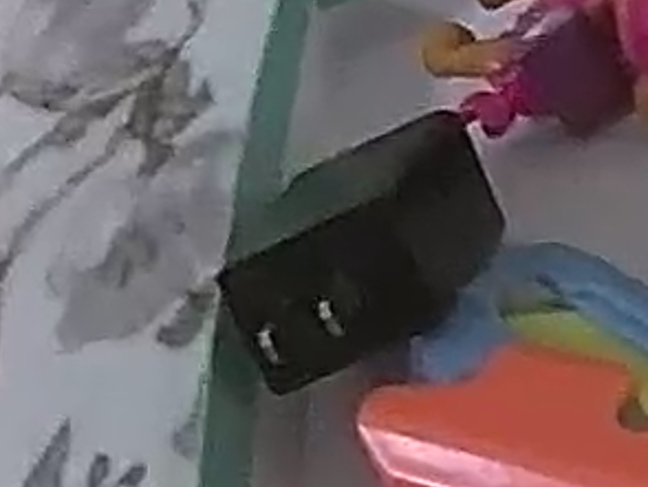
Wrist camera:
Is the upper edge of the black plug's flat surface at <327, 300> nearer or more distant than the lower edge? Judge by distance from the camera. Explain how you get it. Normal (right, down, forward): [-0.29, 0.29, -0.91]
Result: nearer
